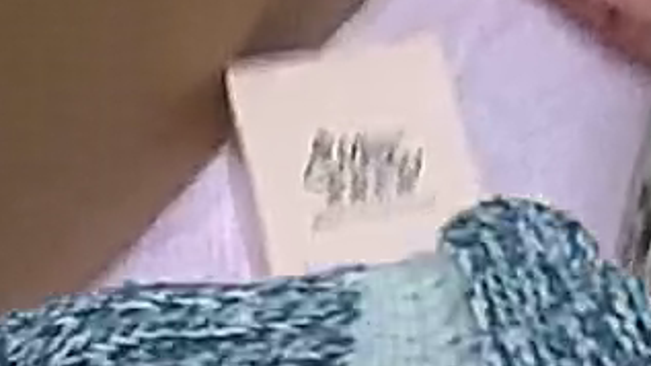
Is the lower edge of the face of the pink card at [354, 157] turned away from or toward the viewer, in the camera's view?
toward the viewer
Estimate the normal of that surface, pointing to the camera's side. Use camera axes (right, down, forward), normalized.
[0.04, -0.55, -0.84]
